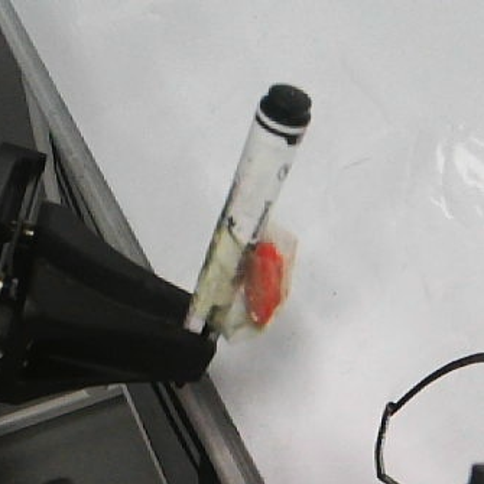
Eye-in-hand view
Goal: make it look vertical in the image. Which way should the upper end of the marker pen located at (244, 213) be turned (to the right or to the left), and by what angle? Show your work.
Ends: upper (294, 86); lower (197, 332)
Result: turn it 22 degrees left
